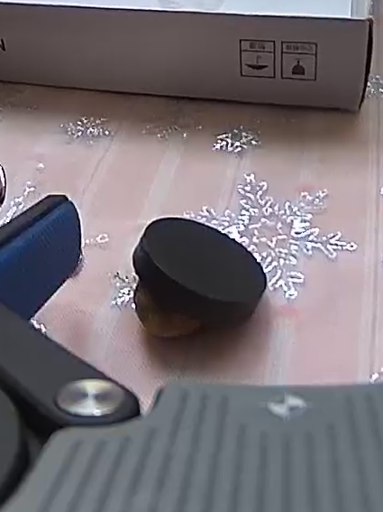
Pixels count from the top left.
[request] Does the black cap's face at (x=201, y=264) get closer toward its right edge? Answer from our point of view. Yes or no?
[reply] No
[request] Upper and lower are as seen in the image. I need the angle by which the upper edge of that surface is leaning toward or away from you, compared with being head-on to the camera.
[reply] Away by 54°
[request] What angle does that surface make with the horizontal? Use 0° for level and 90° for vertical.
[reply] 25°
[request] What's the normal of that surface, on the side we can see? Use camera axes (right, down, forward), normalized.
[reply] [0.31, -0.77, -0.55]
